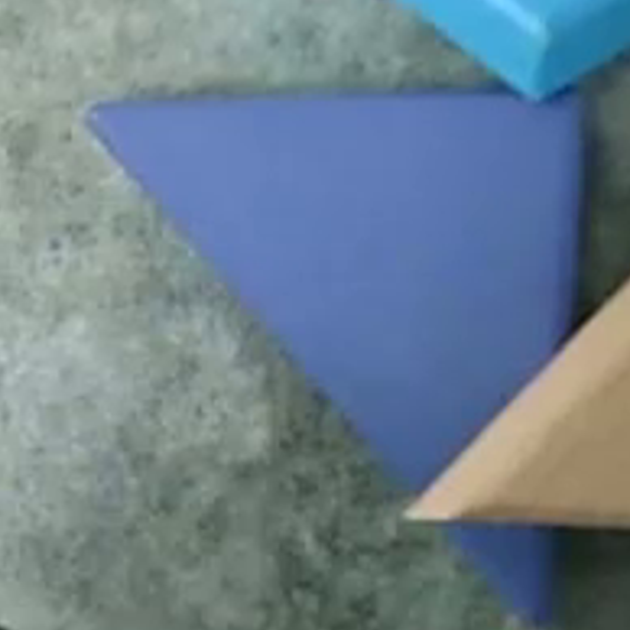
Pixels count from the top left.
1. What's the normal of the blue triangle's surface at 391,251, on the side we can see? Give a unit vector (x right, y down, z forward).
[-0.10, -0.16, -0.98]
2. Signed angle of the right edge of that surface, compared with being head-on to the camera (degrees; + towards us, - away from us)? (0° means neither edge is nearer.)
3
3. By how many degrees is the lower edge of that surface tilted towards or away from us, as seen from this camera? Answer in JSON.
{"direction": "towards", "degrees": 11}
